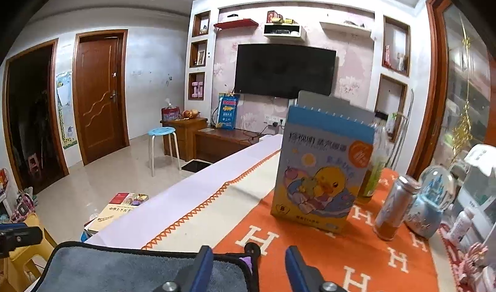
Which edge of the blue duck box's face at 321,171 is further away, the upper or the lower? lower
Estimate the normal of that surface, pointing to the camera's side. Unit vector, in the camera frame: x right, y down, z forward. [-0.34, 0.25, -0.90]
